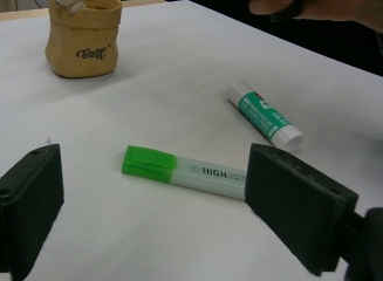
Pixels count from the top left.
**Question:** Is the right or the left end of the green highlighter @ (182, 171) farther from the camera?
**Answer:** right

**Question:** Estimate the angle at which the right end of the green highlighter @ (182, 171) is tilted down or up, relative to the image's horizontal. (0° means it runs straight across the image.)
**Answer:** down by 13 deg

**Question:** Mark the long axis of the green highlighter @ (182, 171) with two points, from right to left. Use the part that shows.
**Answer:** (246, 187) and (124, 158)

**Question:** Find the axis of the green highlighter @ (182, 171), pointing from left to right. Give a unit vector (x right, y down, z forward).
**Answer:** x=0.96, y=0.23, z=0.16

